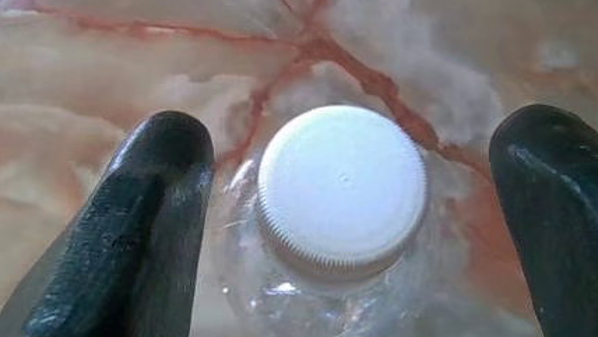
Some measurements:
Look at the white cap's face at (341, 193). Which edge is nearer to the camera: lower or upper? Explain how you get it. Normal (right, down, forward): (0.00, -0.33, -0.94)
Result: lower
